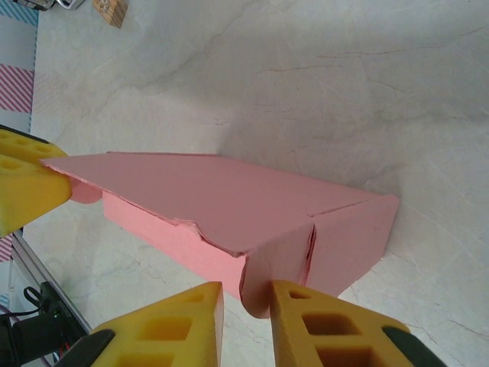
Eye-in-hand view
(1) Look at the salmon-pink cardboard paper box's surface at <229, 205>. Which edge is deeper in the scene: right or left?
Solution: The right edge
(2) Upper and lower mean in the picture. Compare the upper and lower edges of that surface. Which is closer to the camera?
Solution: The lower edge
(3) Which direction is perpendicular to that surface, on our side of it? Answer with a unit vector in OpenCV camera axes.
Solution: x=0.11, y=-0.97, z=-0.21
